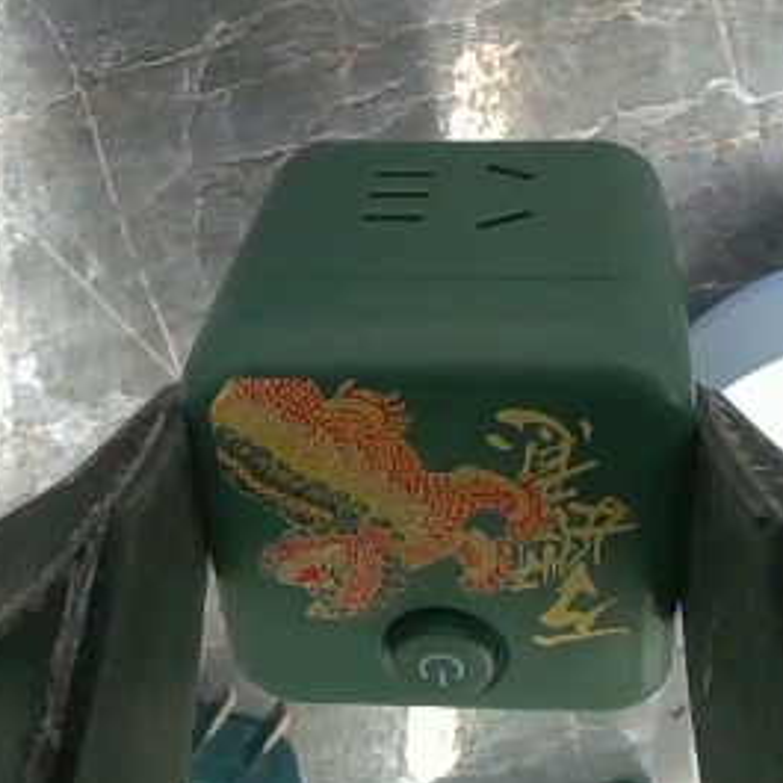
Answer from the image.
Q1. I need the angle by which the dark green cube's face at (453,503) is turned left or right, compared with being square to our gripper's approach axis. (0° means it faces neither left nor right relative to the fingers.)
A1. 4° left.

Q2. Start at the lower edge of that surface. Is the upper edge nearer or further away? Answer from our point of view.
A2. Nearer.

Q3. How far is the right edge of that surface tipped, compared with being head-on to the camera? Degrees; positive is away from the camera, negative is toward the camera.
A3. -5

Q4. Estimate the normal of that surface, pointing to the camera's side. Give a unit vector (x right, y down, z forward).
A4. [-0.12, 0.57, -0.81]

